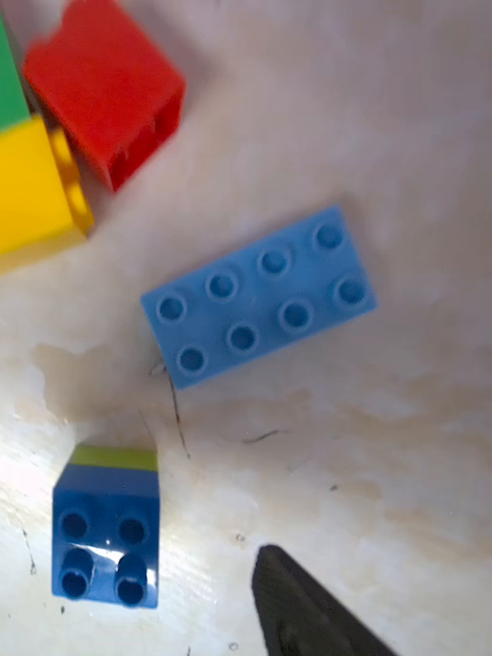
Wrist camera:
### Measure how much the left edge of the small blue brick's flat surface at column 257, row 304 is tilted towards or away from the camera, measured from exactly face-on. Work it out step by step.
Normal (right, down, forward): [0.19, -0.03, -0.98]
Result: towards the camera by 12°

